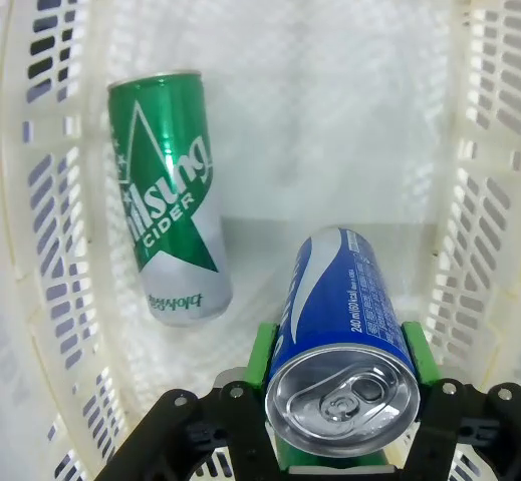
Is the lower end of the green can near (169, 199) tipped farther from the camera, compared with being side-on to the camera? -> Yes.
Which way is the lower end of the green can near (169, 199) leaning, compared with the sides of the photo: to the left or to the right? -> Right.
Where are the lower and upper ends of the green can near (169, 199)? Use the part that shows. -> (198, 322) and (152, 74)
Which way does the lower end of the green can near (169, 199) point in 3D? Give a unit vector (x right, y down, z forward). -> [0.14, 0.93, 0.33]
